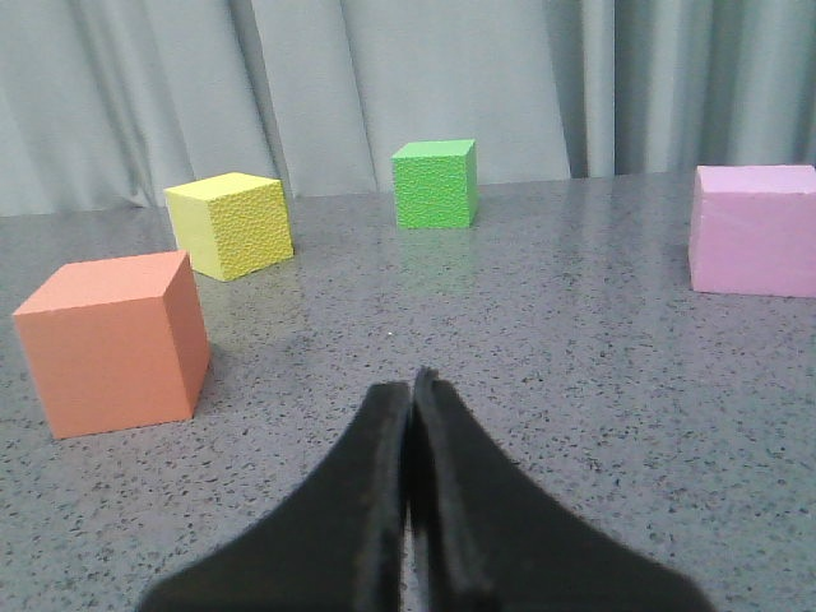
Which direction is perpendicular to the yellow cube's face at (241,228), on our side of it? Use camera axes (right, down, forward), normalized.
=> (0.71, 0.25, -0.66)
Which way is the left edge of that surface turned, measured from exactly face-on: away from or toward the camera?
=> Toward
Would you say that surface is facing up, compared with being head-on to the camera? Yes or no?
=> No
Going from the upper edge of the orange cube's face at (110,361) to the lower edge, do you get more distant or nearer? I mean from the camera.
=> More distant
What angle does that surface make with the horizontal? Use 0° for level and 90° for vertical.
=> 89 deg
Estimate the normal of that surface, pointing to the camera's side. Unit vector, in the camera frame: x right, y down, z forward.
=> (0.17, 0.41, -0.90)
